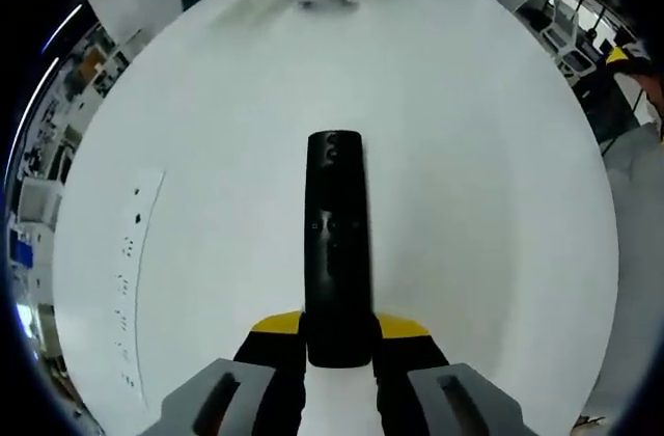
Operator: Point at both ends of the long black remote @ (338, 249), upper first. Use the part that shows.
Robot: (337, 131) and (340, 367)
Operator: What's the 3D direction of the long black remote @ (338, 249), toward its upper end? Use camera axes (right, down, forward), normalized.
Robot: [0.00, -0.97, 0.23]
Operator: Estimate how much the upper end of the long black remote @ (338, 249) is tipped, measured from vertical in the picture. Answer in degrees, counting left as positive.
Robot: 1
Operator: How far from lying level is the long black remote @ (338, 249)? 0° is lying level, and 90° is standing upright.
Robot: 1°.
